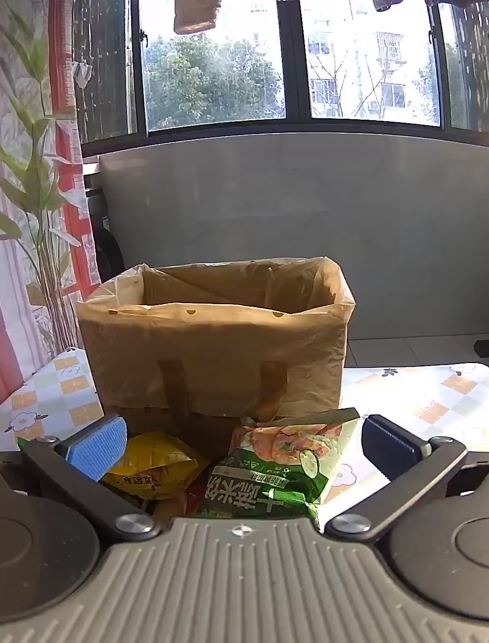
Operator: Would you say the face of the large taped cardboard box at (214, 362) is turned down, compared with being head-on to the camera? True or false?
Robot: True.
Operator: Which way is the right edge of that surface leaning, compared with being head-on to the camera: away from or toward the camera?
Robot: Toward.
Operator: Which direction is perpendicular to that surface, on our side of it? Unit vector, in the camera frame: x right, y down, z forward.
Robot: x=-0.16, y=0.40, z=-0.90
